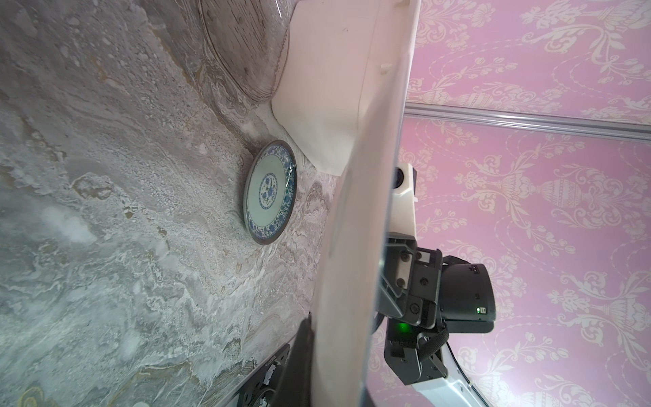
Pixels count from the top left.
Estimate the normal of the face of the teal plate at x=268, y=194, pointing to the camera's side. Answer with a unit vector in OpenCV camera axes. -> [0.94, 0.19, -0.27]
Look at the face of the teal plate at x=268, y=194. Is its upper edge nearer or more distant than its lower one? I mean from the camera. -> nearer
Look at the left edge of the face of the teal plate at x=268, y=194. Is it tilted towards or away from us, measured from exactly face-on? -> towards us
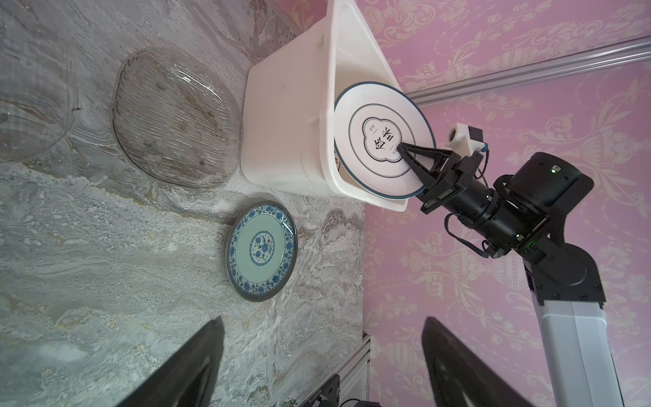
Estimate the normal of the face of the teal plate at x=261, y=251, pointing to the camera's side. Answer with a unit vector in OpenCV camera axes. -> [0.83, -0.02, -0.55]
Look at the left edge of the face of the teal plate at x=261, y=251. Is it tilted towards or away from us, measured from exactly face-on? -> towards us
